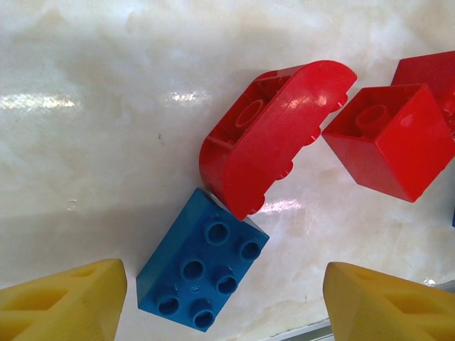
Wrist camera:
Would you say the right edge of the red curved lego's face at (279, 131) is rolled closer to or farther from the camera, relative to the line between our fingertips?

Farther from the camera

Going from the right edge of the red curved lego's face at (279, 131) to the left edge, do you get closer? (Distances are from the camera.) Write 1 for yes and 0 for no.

1

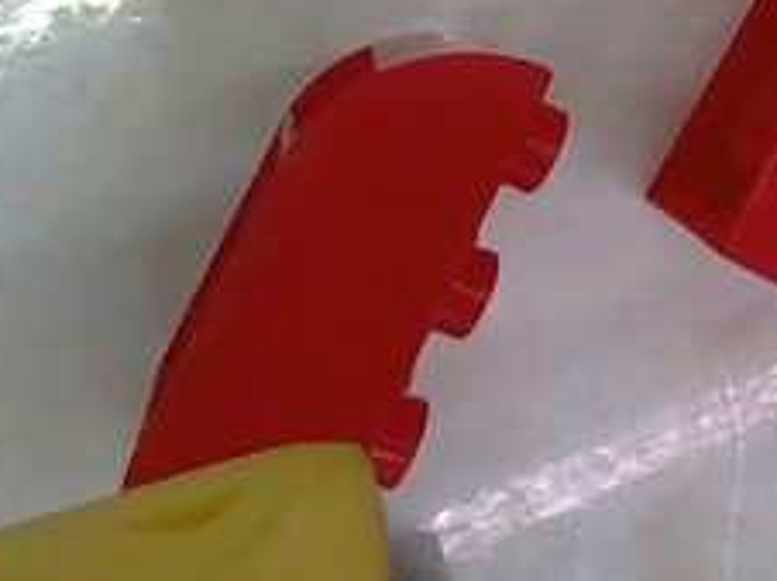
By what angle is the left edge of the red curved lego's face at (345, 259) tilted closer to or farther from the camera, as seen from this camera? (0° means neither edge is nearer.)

2 degrees closer to the camera

